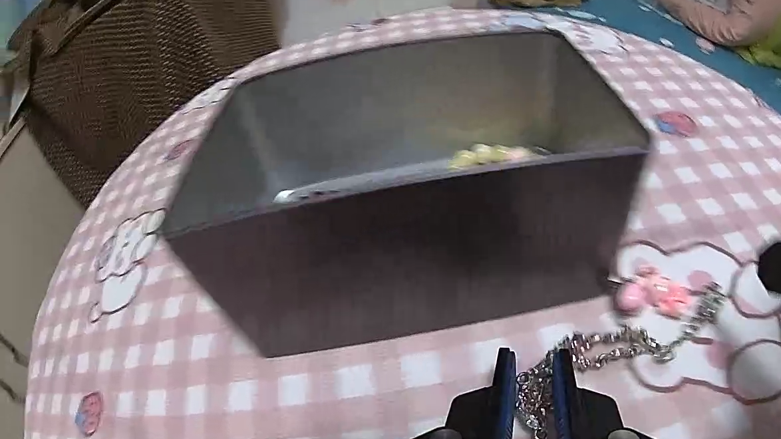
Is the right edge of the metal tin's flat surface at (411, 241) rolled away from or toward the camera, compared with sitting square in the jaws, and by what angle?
16° away
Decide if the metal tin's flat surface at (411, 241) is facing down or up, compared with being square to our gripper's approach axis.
down
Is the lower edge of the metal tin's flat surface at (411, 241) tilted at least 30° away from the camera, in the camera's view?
yes
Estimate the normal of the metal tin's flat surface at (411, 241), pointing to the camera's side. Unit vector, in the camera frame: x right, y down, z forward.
x=0.04, y=0.69, z=-0.72
